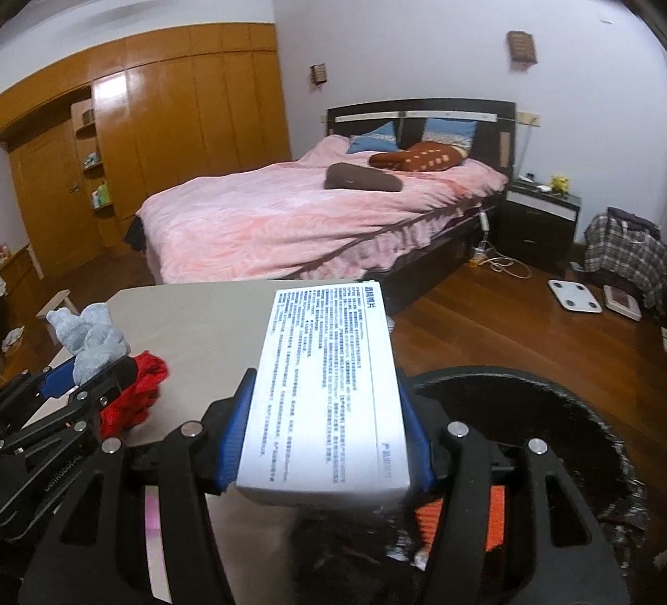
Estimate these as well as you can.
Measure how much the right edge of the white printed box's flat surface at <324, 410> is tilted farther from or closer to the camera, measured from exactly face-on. 5 deg closer to the camera.
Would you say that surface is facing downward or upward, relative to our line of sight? Upward.
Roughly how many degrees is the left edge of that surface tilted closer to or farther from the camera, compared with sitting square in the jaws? 5 deg farther from the camera.
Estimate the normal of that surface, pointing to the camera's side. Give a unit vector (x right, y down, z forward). x=-0.06, y=-0.80, z=-0.60
